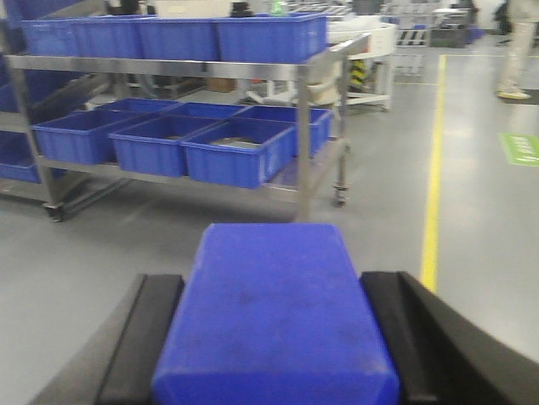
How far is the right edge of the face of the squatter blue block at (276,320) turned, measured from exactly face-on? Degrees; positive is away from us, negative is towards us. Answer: 1
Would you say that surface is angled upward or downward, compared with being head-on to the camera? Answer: Up.
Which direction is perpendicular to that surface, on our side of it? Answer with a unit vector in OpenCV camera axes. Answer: (0.00, -0.90, -0.44)
